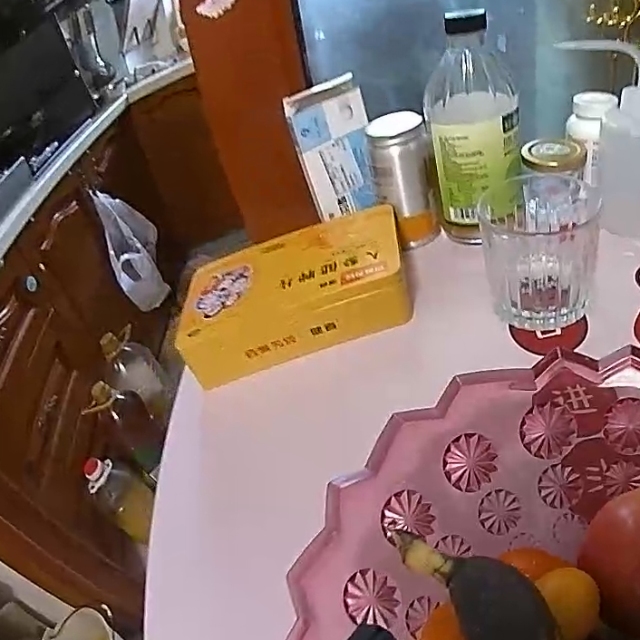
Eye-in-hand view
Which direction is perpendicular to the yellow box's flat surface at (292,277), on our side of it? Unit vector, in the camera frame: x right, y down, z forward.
[-0.33, -0.71, -0.62]
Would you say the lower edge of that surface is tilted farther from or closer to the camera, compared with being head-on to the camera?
Closer to the camera.
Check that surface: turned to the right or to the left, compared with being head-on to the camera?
To the left.
